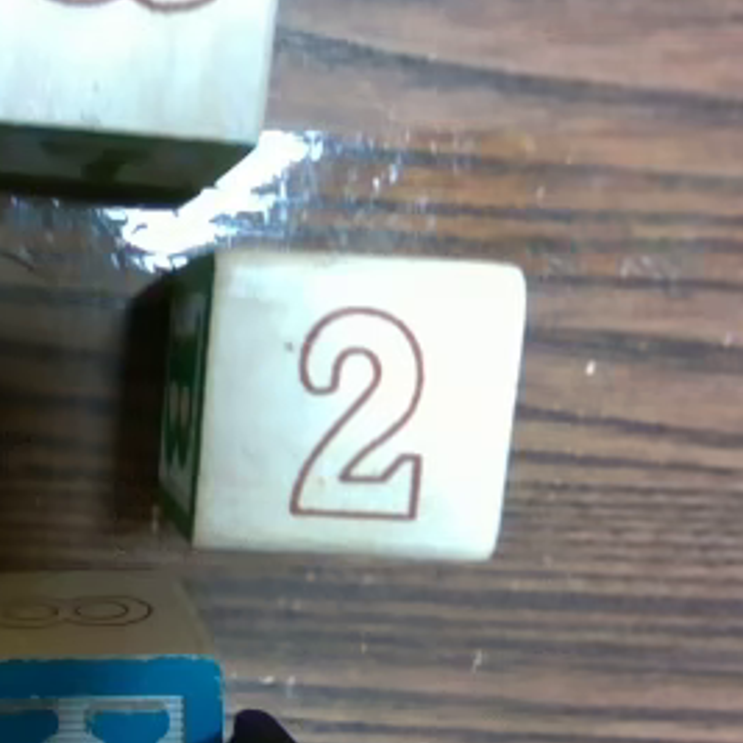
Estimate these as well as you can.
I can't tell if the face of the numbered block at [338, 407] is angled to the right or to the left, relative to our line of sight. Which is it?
right
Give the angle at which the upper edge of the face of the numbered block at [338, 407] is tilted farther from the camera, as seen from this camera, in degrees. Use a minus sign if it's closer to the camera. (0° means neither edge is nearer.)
-4
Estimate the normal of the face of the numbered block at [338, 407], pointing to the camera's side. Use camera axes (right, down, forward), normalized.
x=0.32, y=0.04, z=-0.95
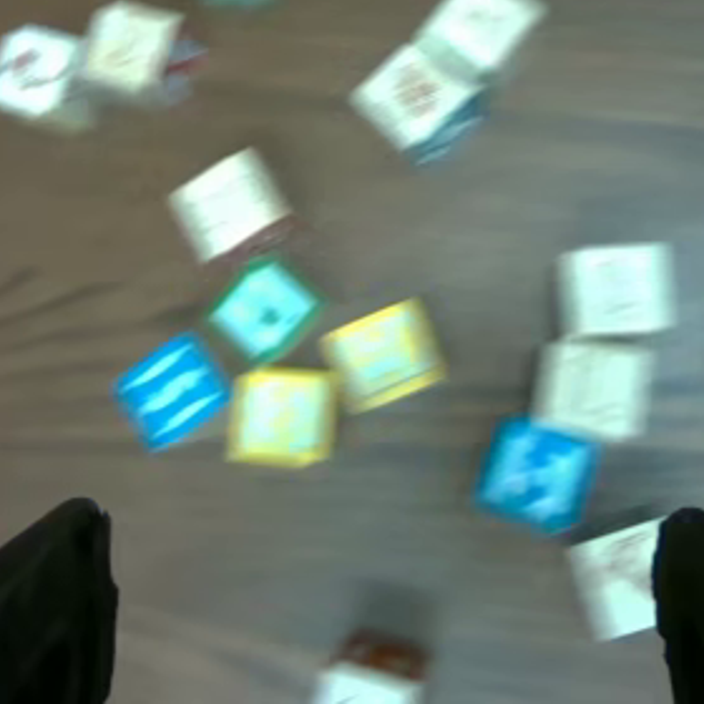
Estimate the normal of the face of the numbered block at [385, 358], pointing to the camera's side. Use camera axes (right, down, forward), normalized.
x=-0.24, y=-0.01, z=-0.97
